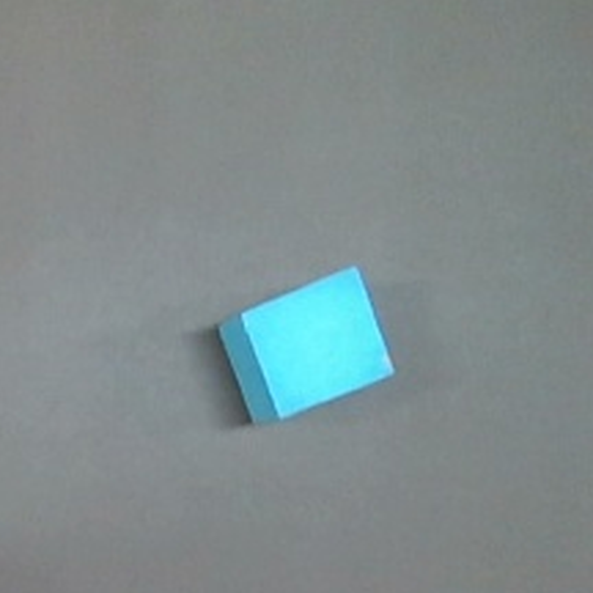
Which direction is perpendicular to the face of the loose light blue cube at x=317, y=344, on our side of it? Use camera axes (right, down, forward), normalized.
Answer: x=0.24, y=-0.16, z=-0.96
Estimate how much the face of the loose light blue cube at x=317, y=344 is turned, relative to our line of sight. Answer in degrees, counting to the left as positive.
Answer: -15
